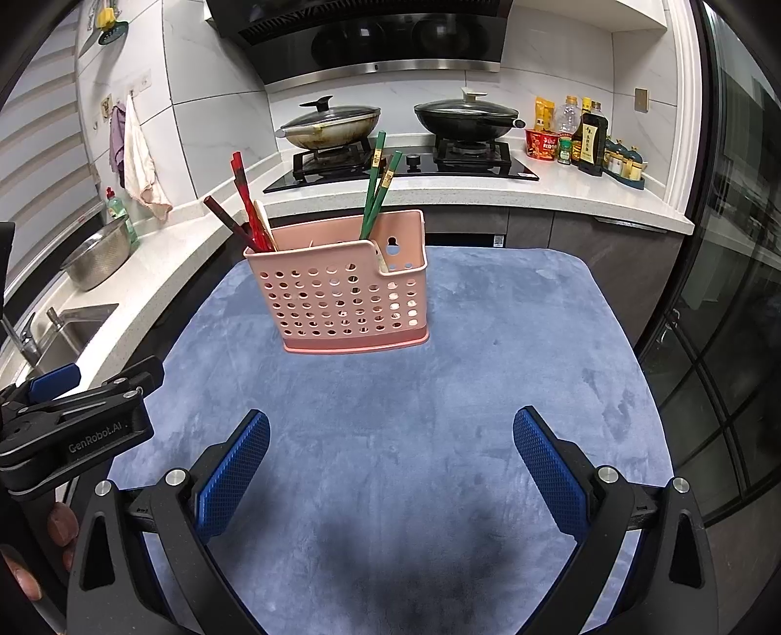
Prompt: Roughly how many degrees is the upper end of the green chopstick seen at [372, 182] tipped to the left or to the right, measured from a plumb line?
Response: 17 degrees right

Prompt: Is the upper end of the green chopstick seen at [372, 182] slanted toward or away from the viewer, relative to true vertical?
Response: away

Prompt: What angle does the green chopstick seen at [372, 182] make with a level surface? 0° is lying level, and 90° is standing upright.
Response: 67 degrees

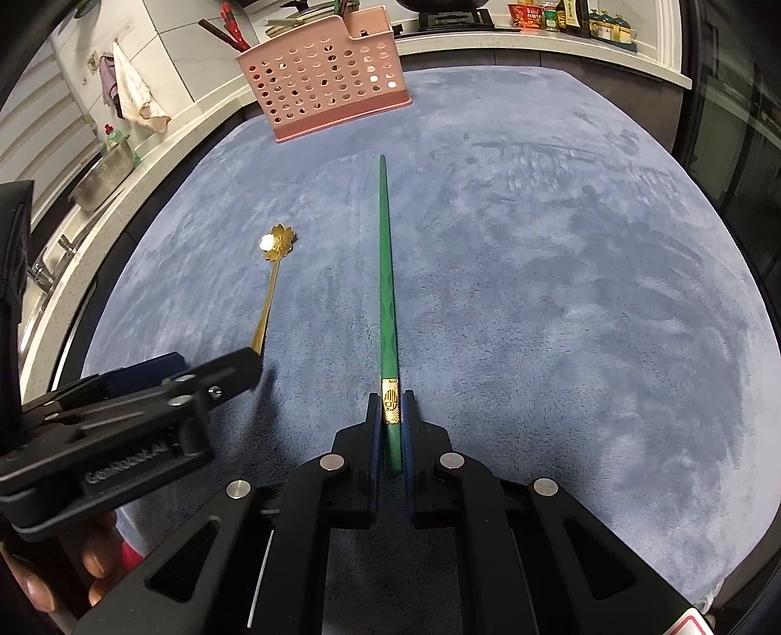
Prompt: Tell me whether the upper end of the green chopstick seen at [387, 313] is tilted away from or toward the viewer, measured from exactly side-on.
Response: away

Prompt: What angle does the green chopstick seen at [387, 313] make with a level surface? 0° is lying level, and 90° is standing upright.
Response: 1 degree

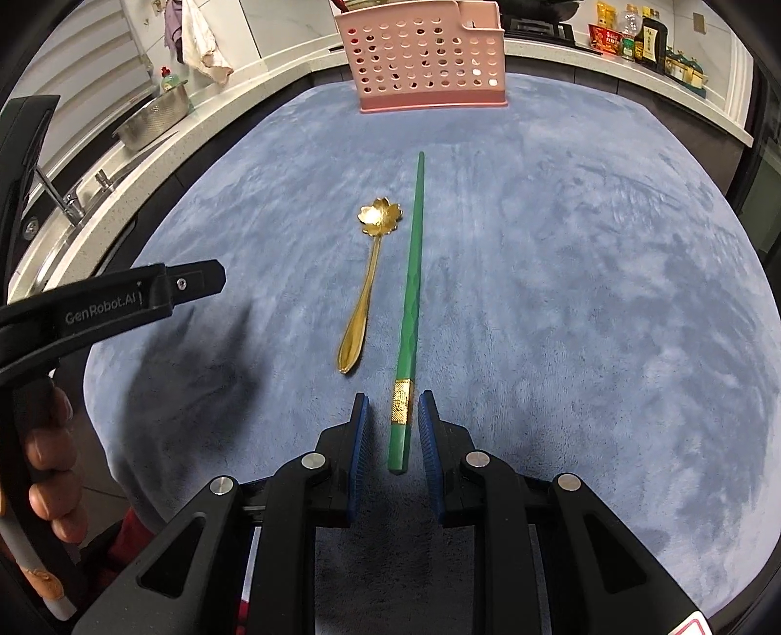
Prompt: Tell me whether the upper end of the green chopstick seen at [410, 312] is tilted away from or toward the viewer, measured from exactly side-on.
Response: away

